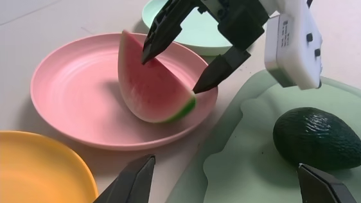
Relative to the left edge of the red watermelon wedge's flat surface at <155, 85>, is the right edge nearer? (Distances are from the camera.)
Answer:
yes
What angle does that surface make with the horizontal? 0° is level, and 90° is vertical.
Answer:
54 degrees
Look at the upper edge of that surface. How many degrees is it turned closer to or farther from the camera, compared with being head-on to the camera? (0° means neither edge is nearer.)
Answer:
6 degrees farther
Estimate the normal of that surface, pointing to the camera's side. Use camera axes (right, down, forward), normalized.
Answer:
(-0.51, -0.04, -0.86)
